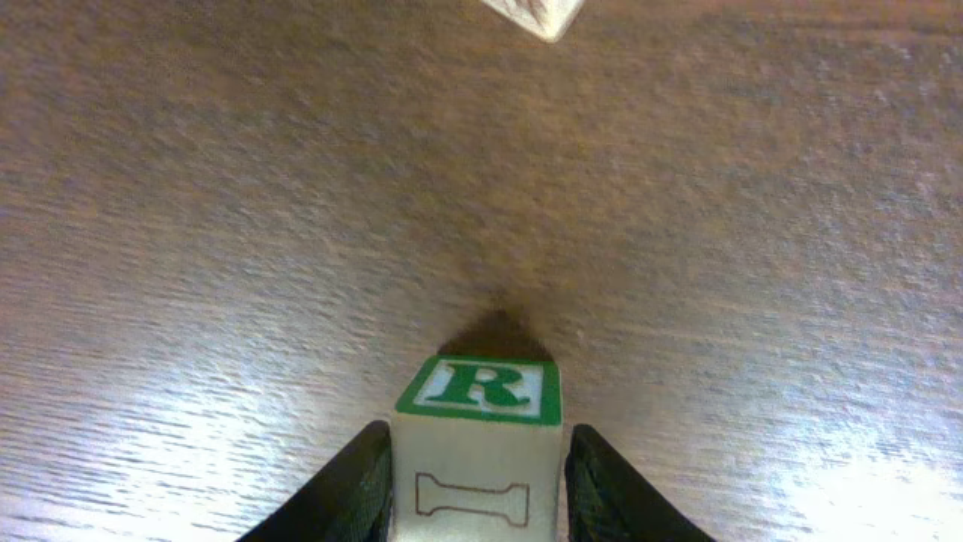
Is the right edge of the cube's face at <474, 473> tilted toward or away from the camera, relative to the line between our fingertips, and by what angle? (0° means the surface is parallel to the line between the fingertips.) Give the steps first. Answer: Normal (right, down, forward): [-0.11, 0.17, -0.98]
Line between the fingertips: [1.00, 0.01, 0.00]
Result: 6 degrees toward the camera
